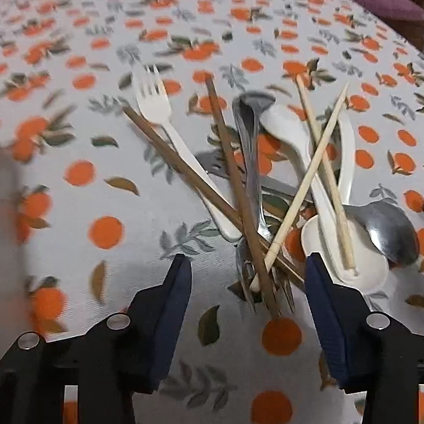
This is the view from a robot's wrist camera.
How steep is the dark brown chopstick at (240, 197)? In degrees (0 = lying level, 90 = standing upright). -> 4 deg
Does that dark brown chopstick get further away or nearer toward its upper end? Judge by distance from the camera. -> Further away
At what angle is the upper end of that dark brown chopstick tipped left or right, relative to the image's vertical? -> 16 deg left
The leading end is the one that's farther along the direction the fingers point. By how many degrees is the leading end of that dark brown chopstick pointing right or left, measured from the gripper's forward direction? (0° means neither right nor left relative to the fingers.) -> 17 deg left
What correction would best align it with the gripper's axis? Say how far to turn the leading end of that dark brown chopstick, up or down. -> Turn it 36 deg down
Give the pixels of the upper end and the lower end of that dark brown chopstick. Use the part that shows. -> (207, 76) and (276, 318)
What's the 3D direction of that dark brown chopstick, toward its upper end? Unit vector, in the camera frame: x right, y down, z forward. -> [-0.17, -0.82, 0.55]
